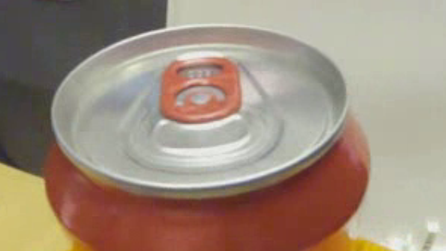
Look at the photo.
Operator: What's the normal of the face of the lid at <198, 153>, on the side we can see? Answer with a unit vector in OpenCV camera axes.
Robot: [-0.05, -0.66, -0.75]
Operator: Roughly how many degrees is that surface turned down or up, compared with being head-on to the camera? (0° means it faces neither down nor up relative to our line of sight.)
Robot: 38° up
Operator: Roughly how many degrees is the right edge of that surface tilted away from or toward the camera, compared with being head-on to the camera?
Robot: 6° toward
